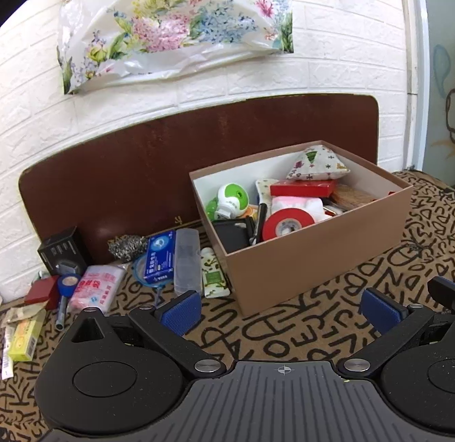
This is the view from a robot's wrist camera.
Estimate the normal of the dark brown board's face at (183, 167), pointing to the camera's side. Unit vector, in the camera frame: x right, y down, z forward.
(0.27, 0.41, -0.87)
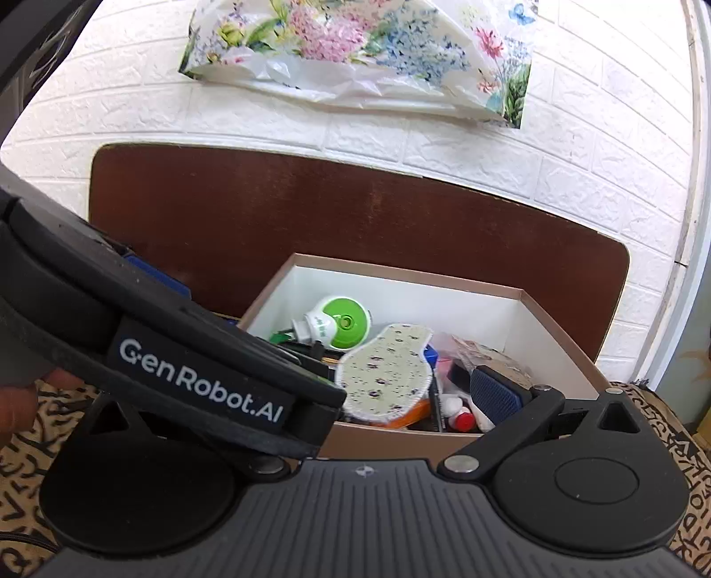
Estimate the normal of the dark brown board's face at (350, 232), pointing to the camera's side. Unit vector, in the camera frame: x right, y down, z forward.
(-0.04, 0.30, -0.95)
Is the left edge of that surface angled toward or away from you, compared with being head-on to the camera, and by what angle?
away by 3°
